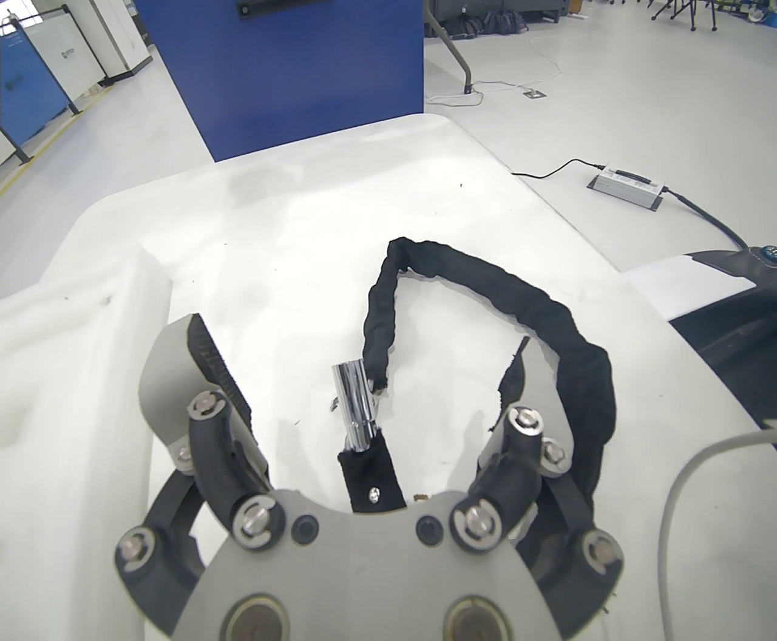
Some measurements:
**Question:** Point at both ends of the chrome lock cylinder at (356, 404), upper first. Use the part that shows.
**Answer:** (344, 361) and (368, 450)

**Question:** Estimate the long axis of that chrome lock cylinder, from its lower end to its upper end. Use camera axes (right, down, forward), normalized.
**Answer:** x=-0.27, y=-0.95, z=0.14

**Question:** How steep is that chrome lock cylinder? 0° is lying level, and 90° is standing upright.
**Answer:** 29 degrees.

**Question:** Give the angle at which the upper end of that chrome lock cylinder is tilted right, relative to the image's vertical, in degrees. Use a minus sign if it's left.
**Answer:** -15

